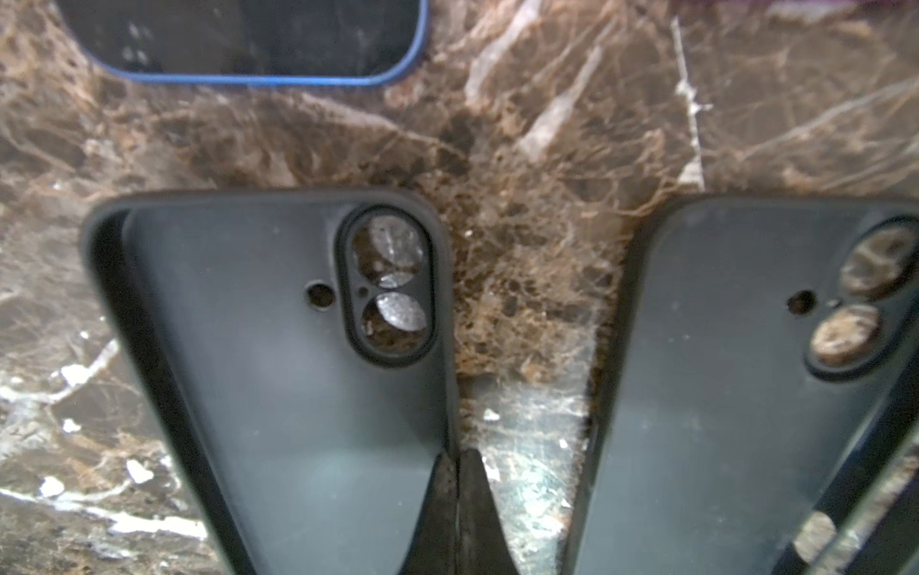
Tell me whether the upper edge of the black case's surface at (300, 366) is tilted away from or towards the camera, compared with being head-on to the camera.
towards the camera
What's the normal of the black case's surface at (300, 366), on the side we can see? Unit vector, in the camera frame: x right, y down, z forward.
x=-0.04, y=0.37, z=-0.93
